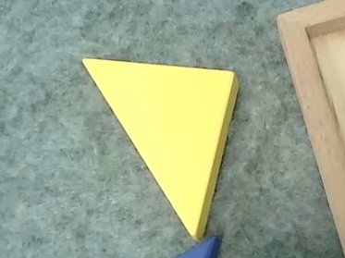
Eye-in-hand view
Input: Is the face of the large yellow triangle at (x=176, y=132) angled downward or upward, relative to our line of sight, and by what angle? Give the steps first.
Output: Normal (right, down, forward): (-0.39, -0.41, -0.82)
Result: 26° upward
